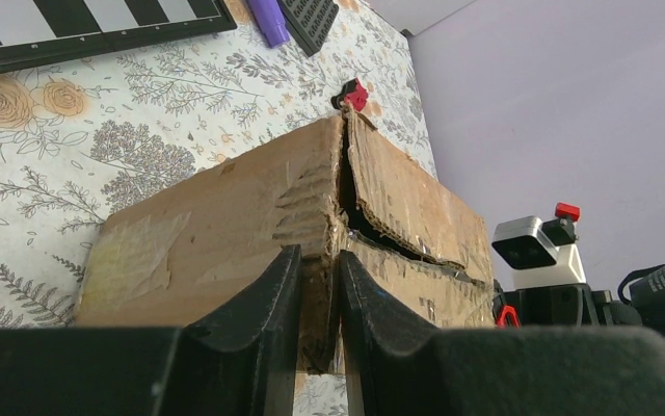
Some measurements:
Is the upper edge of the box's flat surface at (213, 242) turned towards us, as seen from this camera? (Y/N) N
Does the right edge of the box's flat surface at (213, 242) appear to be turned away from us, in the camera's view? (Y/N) N
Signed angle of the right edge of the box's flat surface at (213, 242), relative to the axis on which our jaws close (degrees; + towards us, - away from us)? 39
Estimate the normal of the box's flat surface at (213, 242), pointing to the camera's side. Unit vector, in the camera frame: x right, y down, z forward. (-0.62, -0.35, -0.70)
